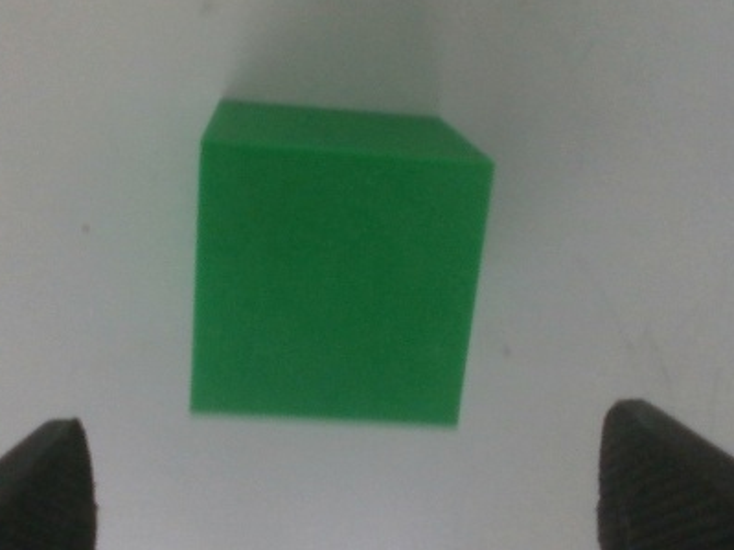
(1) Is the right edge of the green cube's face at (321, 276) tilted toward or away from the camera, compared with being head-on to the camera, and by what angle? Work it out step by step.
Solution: Normal (right, down, forward): x=0.13, y=0.32, z=-0.94
Result: 5 degrees away from the camera
